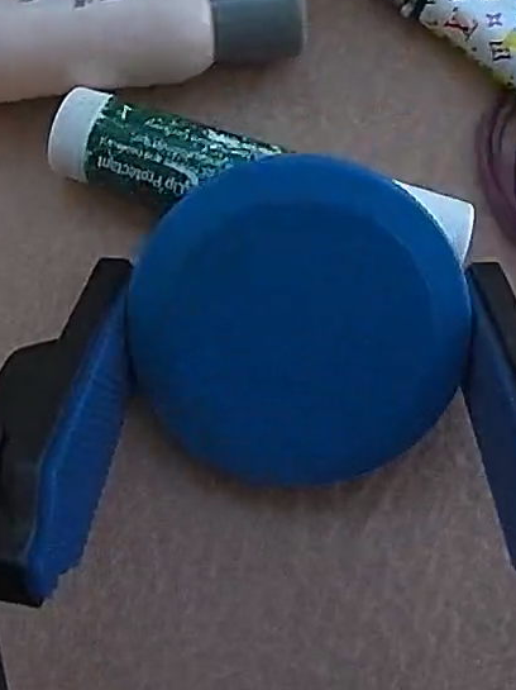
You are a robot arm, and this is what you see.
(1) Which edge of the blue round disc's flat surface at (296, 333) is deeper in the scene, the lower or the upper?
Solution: Lower
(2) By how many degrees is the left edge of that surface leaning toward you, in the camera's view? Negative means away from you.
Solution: -3
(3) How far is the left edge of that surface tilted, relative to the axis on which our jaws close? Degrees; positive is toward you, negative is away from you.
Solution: -3
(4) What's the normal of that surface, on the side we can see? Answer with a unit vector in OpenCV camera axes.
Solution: [-0.10, 0.29, -0.95]
